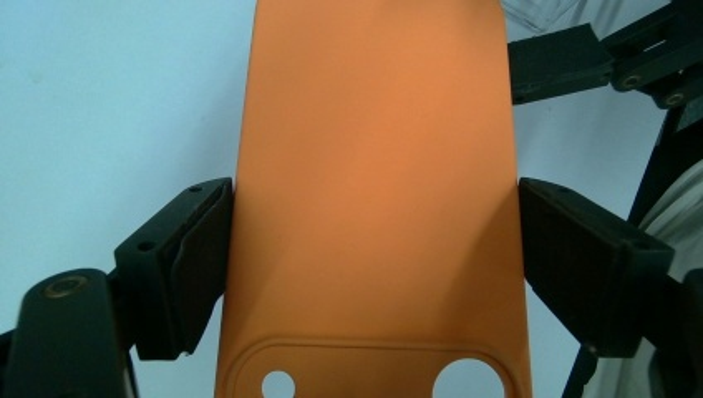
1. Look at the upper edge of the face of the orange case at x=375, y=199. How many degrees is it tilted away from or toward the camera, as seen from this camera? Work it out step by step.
Normal (right, down, forward): x=0.01, y=-0.17, z=-0.99
Result: away by 10 deg
